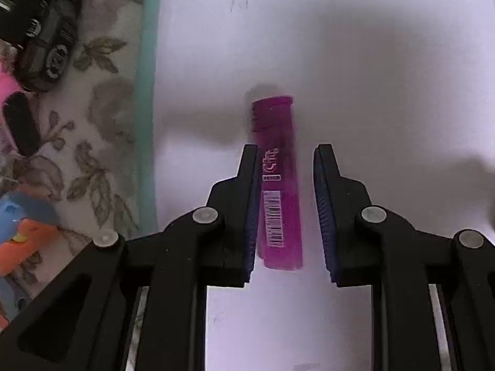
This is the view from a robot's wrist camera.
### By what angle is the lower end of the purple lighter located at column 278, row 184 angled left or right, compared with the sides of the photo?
right by 5 degrees

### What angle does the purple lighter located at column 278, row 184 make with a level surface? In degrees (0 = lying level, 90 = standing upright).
1 degree

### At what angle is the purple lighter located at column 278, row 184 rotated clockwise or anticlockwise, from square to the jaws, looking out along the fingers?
anticlockwise by 5 degrees

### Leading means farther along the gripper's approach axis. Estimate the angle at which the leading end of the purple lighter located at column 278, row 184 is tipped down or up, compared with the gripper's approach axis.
up by 58 degrees

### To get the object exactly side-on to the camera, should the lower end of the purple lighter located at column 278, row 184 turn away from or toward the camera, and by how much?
turn it toward the camera by 4 degrees

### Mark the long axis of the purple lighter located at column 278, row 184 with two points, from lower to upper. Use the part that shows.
column 285, row 271 and column 271, row 96

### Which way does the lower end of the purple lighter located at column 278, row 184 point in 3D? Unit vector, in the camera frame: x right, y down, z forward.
[0.07, 1.00, 0.06]

